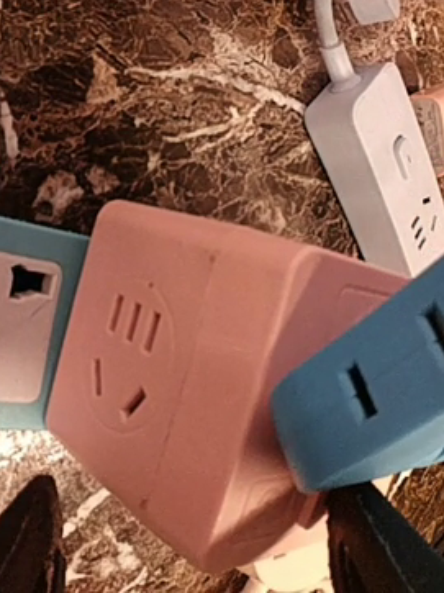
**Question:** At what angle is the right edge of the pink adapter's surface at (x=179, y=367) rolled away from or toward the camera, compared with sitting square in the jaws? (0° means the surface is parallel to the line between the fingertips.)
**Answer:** Toward the camera by 47 deg.

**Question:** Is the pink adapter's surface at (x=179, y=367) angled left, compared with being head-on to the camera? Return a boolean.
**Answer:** True

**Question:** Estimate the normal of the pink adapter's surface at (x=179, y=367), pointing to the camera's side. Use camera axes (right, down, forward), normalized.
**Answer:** x=-0.70, y=-0.13, z=-0.71

